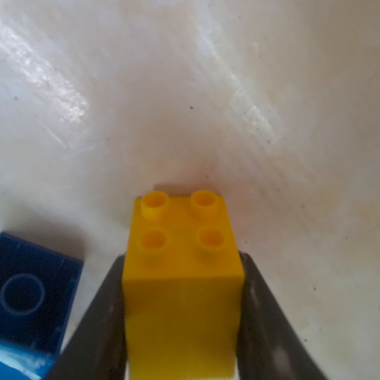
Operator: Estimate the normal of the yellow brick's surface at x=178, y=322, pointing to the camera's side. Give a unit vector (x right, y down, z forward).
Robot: (0.09, 0.48, -0.87)
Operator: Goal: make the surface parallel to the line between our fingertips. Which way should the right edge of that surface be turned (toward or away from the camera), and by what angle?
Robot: Turn it toward the camera by 3 deg
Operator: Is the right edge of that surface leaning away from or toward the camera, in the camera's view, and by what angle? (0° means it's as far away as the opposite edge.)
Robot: Away by 4 deg
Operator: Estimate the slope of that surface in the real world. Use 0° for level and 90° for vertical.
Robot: 6 deg
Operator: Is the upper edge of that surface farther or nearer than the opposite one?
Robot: Nearer
